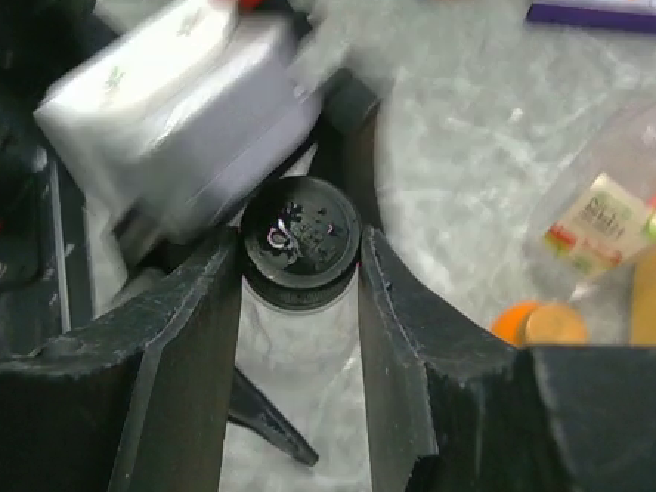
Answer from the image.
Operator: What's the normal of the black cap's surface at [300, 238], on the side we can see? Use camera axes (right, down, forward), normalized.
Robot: [0.01, -0.27, -0.96]
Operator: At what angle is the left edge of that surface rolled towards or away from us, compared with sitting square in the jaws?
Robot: 1 degree towards.
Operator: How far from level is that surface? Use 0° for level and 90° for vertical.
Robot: 5 degrees.
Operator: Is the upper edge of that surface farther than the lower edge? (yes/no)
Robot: Yes.
